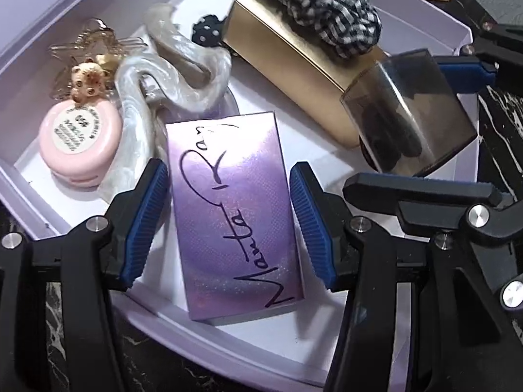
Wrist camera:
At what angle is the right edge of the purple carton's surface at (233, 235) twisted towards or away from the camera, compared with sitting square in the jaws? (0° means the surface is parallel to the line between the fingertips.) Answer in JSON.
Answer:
{"direction": "away", "degrees": 1}
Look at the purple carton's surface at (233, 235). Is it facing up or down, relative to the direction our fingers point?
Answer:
Up.
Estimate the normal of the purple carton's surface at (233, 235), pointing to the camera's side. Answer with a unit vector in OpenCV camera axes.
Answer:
[0.16, -0.02, -0.99]
